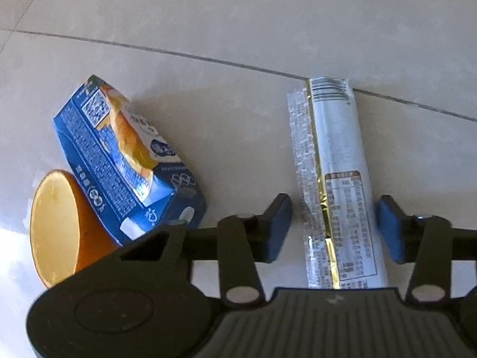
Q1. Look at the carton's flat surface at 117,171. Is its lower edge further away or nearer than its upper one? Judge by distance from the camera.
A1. Nearer.

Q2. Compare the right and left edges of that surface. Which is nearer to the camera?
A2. Right.

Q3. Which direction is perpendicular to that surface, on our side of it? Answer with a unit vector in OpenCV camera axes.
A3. x=-0.34, y=-0.15, z=-0.93

